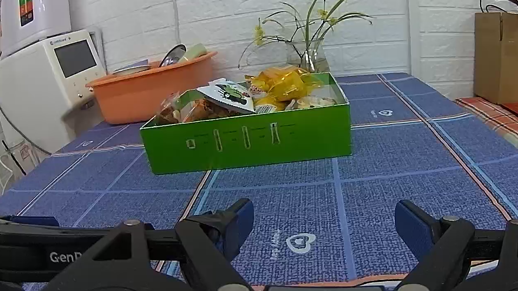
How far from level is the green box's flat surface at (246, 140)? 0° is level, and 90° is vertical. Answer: 89 degrees
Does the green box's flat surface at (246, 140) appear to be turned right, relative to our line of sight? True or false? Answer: false
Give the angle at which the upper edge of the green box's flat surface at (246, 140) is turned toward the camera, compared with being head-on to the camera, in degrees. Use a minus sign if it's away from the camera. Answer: 25
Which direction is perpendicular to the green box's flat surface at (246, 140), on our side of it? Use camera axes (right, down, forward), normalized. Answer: x=-0.10, y=0.43, z=-0.90
